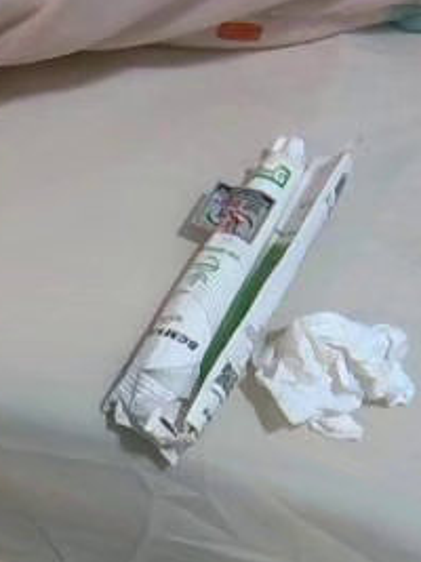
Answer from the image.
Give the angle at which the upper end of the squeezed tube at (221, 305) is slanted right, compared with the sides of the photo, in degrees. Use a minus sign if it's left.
29
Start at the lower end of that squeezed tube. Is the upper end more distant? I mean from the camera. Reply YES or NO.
YES
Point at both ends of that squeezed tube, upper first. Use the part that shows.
(314, 140) and (140, 450)
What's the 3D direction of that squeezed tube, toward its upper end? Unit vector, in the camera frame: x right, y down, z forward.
x=0.37, y=-0.73, z=0.57
